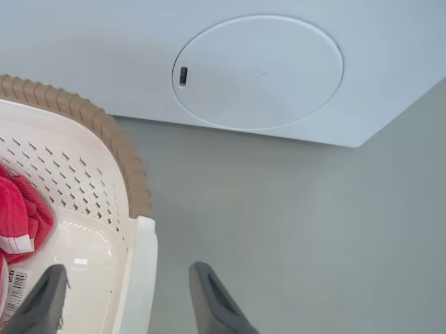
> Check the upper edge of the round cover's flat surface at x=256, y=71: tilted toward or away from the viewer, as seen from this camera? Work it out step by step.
Normal (right, down, forward): x=-0.16, y=0.91, z=-0.38
Result: Toward
